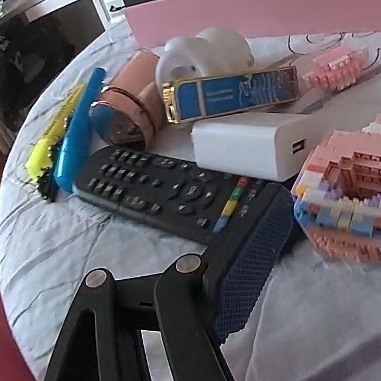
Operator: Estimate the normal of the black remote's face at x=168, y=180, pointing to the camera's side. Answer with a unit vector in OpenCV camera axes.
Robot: x=-0.40, y=-0.65, z=-0.65
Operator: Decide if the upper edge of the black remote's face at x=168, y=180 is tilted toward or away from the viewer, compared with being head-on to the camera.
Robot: Away from the viewer.
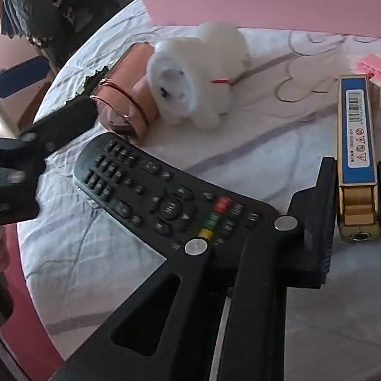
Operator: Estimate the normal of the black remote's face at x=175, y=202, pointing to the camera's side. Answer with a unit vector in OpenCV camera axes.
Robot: x=-0.42, y=-0.50, z=-0.76
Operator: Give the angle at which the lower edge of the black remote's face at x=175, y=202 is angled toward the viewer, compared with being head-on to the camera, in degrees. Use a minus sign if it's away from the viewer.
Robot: 32
